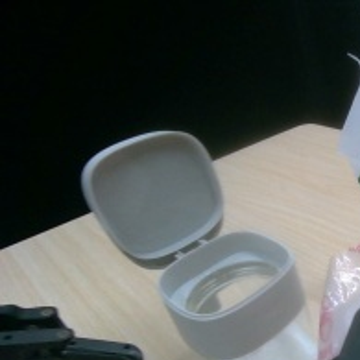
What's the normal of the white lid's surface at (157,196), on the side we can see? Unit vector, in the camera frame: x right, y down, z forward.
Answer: (0.47, 0.21, -0.86)
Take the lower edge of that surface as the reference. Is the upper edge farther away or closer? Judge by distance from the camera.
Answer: Closer
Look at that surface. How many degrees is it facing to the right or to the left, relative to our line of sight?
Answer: 27° right
